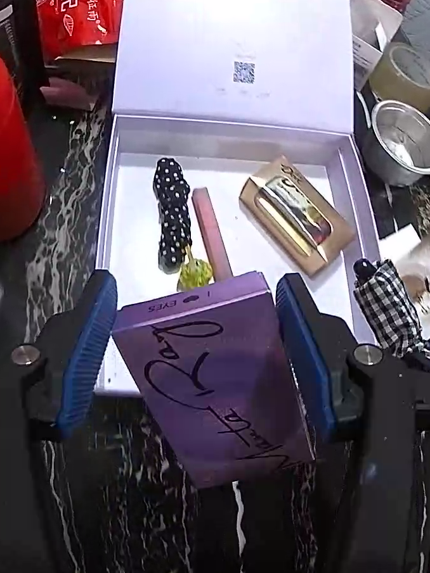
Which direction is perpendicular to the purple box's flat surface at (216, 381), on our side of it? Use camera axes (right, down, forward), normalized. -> [0.06, 0.45, -0.89]
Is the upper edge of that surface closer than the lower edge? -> yes
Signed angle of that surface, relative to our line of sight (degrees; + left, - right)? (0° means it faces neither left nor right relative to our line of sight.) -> -5
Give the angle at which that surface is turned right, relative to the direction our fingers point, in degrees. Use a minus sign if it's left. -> 0
